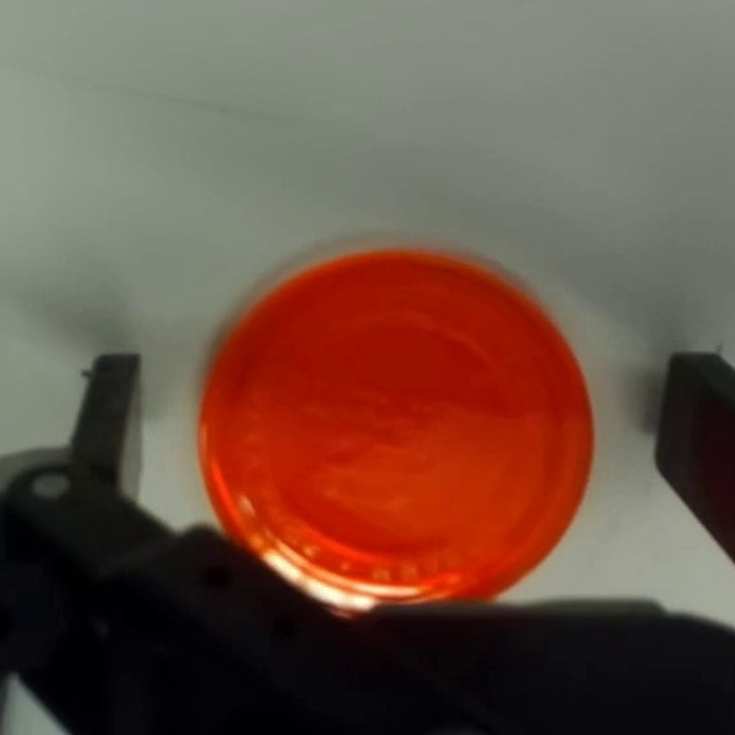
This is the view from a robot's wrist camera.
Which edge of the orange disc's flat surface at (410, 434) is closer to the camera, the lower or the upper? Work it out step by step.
Normal (right, down, forward): [0.13, 0.23, -0.97]
Result: upper
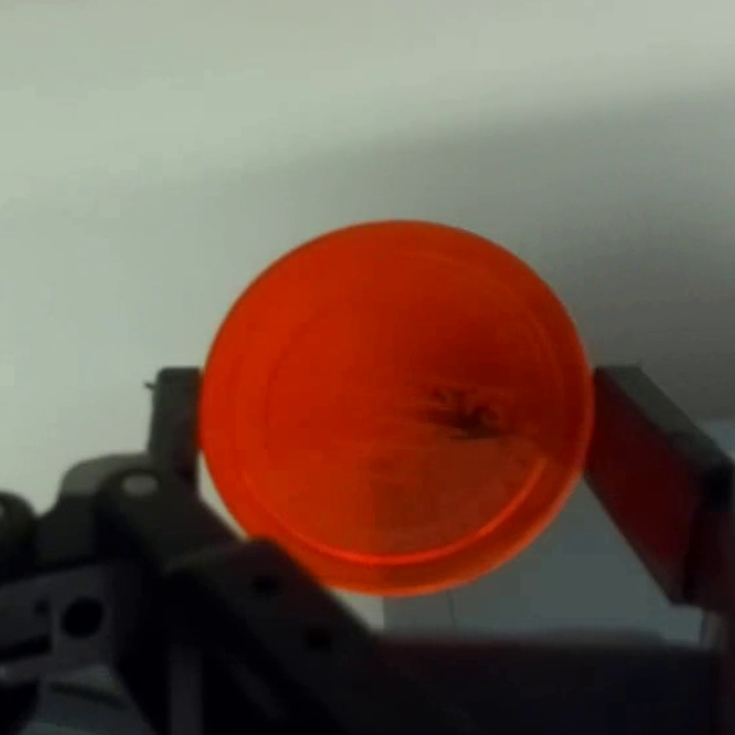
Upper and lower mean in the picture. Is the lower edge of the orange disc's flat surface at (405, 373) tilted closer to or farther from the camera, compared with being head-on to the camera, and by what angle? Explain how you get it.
Normal (right, down, forward): [0.10, 0.09, -0.99]
Result: 6° farther
